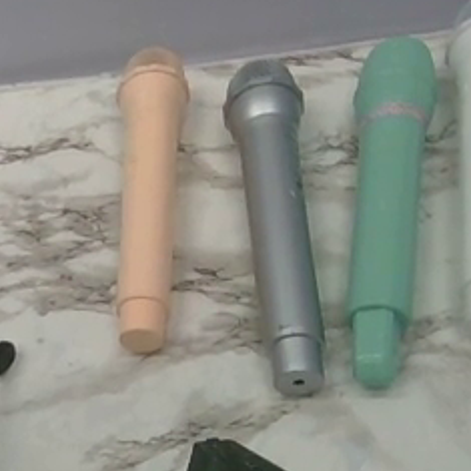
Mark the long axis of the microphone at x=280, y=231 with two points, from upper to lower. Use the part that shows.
x=257, y=60 and x=302, y=395
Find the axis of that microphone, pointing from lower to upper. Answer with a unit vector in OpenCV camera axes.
[-0.09, -0.77, 0.63]
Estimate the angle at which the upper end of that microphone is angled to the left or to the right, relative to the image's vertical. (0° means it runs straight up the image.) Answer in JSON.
{"direction": "left", "degrees": 8}
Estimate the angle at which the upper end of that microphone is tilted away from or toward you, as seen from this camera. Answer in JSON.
{"direction": "away", "degrees": 41}
